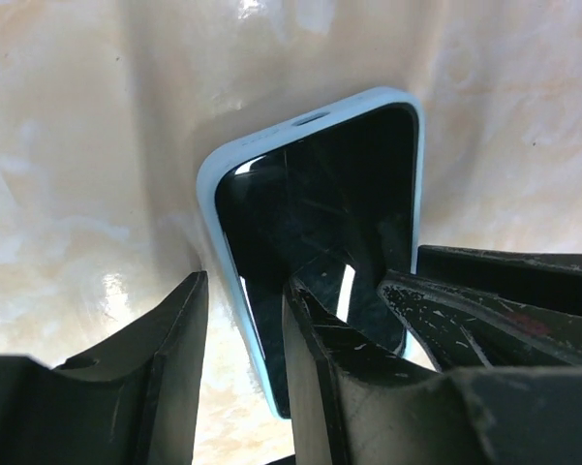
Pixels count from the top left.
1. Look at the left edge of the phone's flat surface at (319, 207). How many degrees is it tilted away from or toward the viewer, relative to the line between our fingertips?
toward by 20°
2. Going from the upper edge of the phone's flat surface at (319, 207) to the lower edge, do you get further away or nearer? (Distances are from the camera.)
further away
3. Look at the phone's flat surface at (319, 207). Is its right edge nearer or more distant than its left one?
more distant
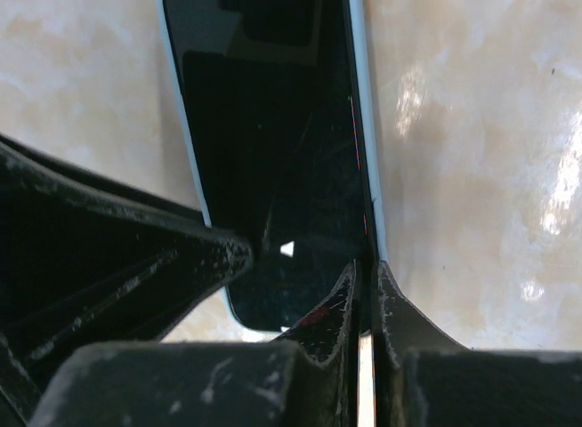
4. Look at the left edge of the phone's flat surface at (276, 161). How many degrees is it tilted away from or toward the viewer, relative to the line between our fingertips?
away by 11°
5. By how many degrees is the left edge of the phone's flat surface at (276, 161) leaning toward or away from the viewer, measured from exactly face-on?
away by 25°
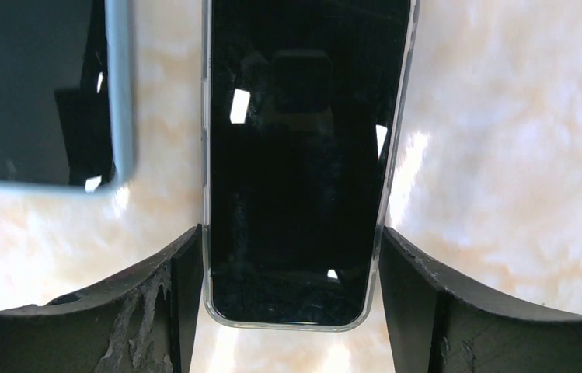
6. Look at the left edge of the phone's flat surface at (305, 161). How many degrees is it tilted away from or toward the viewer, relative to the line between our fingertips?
away by 1°
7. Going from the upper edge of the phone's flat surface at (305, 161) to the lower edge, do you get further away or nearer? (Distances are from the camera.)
further away
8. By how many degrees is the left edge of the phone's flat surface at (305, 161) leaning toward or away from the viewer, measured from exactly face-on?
0°
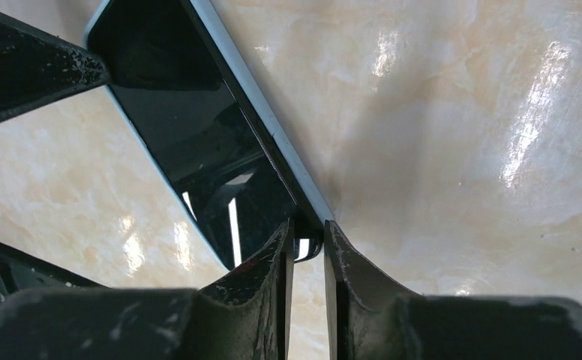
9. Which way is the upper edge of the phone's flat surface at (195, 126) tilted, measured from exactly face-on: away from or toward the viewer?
toward
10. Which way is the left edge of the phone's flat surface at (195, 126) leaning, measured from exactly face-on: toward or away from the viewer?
away
